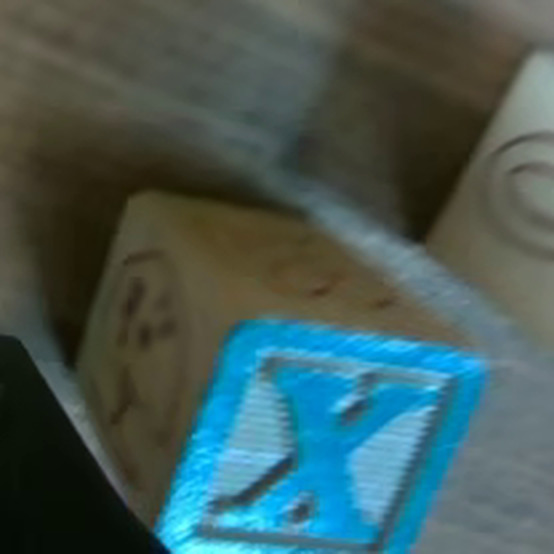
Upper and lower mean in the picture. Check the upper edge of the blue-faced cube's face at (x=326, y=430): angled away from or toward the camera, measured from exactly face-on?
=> toward
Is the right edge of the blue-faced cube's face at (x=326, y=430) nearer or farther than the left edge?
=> farther
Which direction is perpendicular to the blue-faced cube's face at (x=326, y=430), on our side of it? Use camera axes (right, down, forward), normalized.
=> (0.42, 0.40, -0.81)
